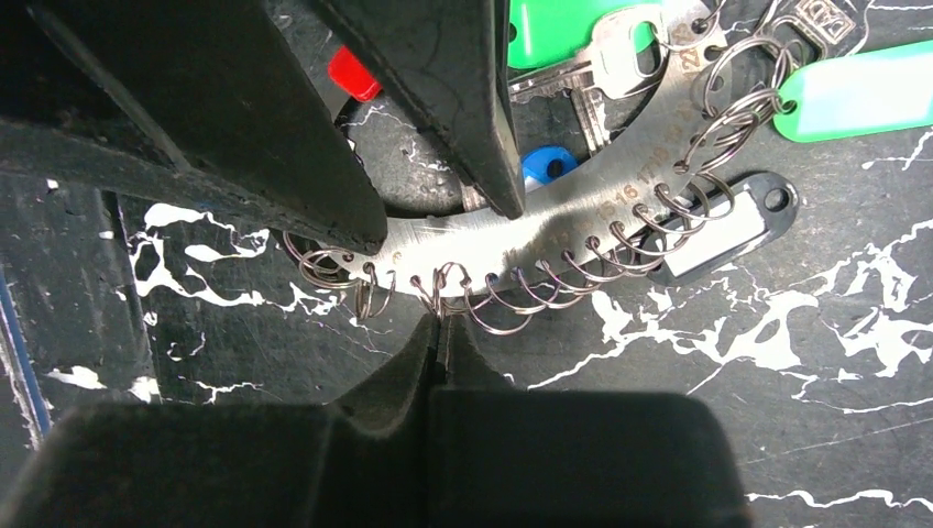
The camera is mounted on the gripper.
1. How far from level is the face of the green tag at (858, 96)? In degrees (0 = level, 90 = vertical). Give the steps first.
Normal (right, down, forward): [-0.21, 0.20, -0.96]
Up: [-0.19, 0.27, -0.94]
Result: 5 degrees
